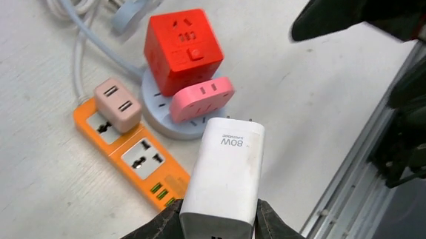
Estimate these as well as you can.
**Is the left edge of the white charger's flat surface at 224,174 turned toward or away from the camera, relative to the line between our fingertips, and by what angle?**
toward by 2°

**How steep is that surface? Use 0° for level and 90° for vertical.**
33°

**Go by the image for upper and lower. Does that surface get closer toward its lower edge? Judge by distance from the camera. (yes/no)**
yes

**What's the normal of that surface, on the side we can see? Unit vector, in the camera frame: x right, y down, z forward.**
[-0.02, -0.71, -0.71]

